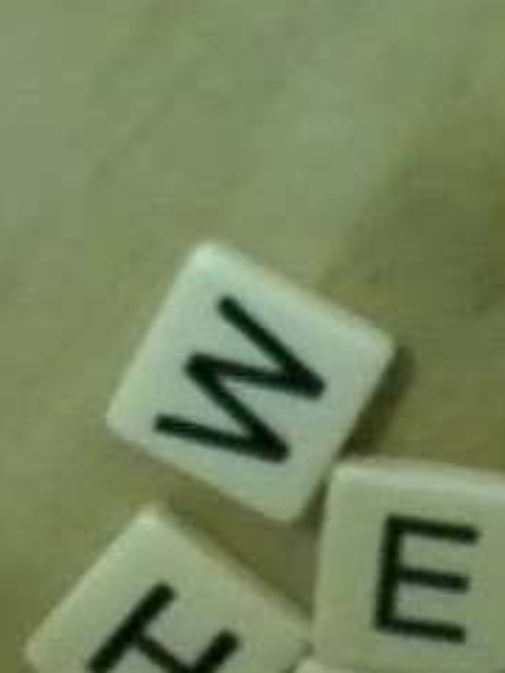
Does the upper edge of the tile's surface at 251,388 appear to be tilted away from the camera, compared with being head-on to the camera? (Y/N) N
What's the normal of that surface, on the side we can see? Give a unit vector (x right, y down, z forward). [-0.25, 0.30, -0.92]
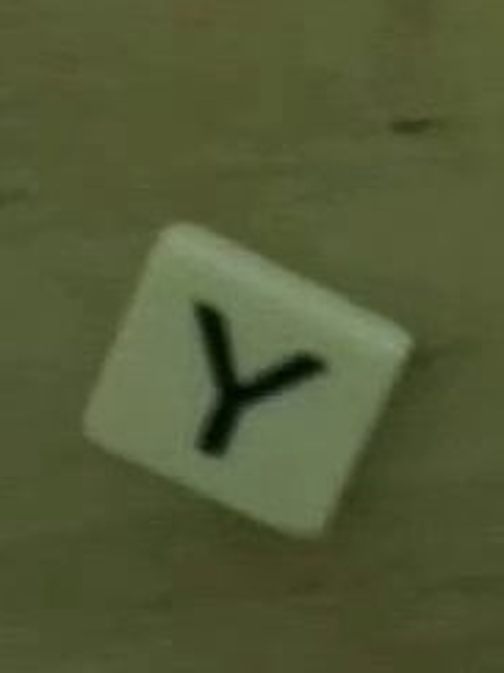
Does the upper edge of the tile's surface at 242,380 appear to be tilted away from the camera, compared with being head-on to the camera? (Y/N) N
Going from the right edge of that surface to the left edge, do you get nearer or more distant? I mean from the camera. More distant.
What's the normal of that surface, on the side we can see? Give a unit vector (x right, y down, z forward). [-0.35, 0.27, -0.90]
